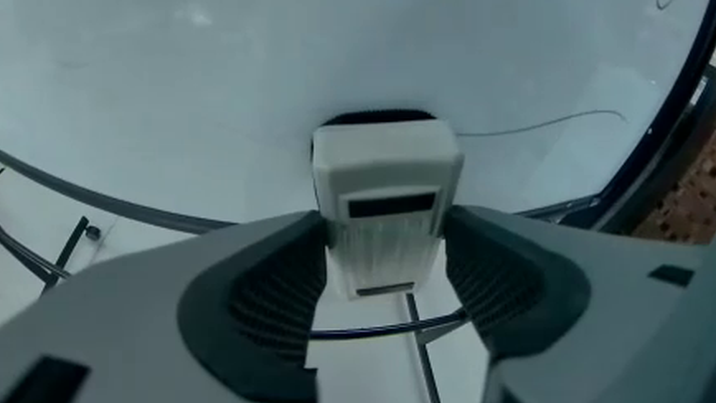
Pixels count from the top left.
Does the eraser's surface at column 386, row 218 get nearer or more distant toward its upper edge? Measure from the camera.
Nearer

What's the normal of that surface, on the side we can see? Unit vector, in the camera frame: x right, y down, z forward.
(0.04, 0.72, -0.69)

